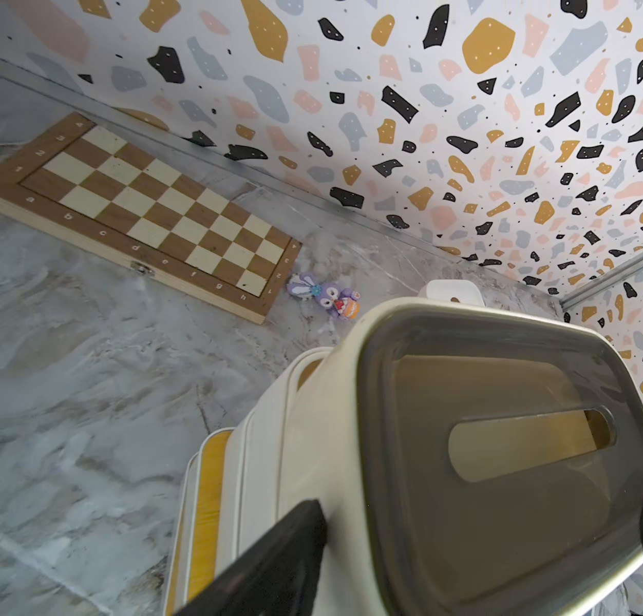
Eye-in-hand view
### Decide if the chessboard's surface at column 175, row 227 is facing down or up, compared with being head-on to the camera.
Up.

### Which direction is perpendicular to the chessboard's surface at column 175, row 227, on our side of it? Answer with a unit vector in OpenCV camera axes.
x=0.34, y=-0.40, z=-0.85

